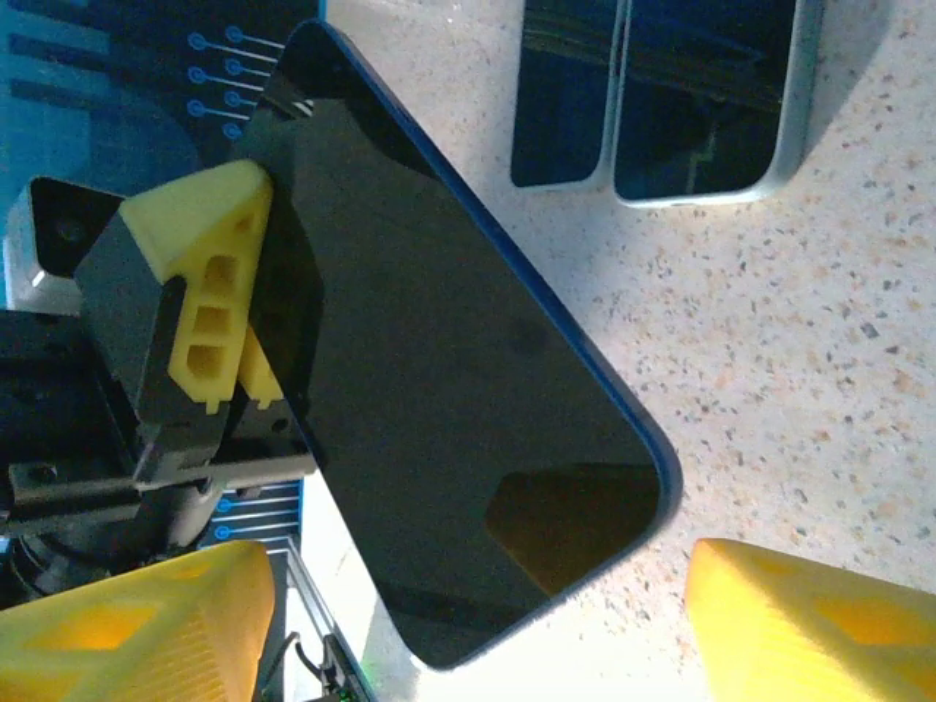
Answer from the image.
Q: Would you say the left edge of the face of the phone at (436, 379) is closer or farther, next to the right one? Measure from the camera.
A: Farther.
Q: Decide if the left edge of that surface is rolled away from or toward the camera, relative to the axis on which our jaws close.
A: Away from the camera.
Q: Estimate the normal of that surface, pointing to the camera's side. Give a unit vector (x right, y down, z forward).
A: x=-0.68, y=0.01, z=-0.73
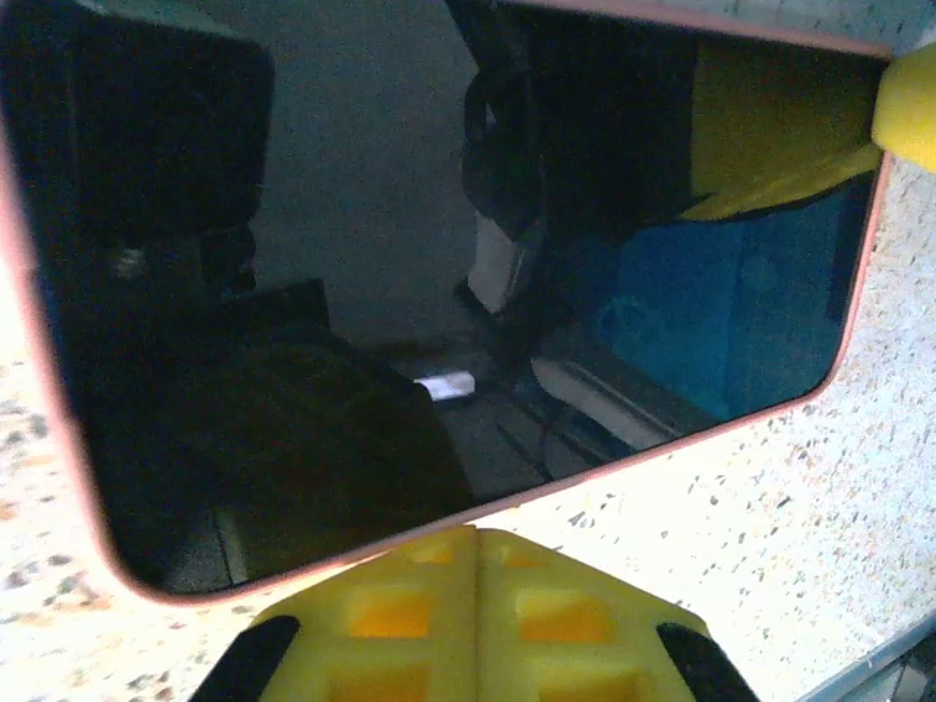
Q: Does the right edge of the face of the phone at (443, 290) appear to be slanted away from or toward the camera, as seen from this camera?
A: Away from the camera.
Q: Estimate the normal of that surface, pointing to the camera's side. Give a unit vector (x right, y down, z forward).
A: x=0.47, y=0.30, z=-0.83
